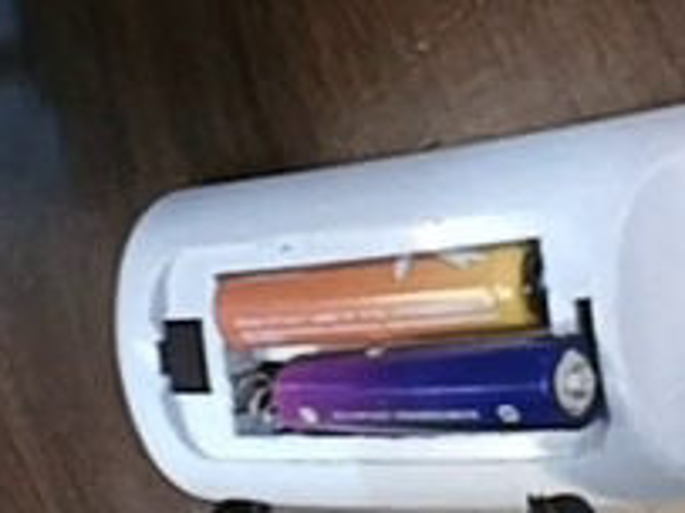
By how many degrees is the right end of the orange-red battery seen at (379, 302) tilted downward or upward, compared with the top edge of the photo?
5 degrees upward
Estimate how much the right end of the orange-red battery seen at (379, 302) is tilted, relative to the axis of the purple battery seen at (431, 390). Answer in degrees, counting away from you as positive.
2
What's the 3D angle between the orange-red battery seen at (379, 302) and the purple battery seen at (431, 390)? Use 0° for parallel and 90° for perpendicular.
3 degrees
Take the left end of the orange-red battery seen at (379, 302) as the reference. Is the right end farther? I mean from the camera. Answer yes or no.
no
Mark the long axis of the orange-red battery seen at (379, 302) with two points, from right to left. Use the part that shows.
(541, 285) and (217, 313)
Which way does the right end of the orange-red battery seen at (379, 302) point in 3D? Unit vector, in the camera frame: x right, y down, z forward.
x=0.84, y=-0.09, z=-0.54
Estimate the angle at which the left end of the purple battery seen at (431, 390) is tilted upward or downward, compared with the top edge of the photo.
2 degrees downward
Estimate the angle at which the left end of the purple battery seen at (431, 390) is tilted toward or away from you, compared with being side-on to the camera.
32 degrees away from me
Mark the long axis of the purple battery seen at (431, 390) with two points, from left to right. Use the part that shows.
(264, 392) and (598, 381)
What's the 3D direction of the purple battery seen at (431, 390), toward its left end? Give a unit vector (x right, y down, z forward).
x=-0.81, y=0.08, z=0.58
